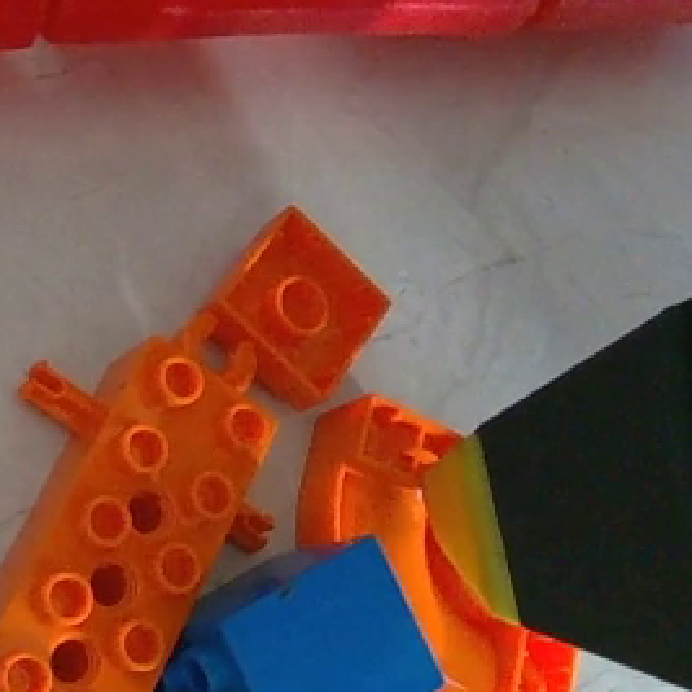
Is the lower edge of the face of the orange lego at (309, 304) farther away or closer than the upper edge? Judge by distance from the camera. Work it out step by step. Normal (right, down, forward): x=0.51, y=-0.24, z=-0.83
Result: Closer.
